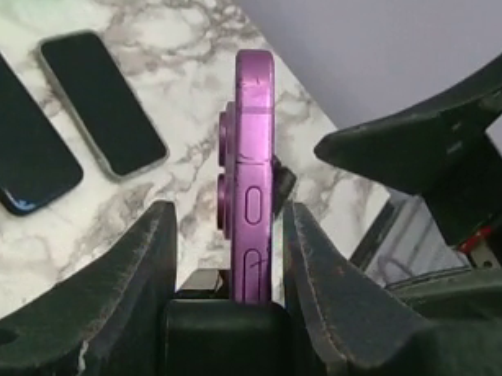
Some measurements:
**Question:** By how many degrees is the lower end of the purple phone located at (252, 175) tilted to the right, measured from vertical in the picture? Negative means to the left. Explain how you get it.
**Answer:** Ends: lower (249, 302); upper (254, 50)
Result: -1

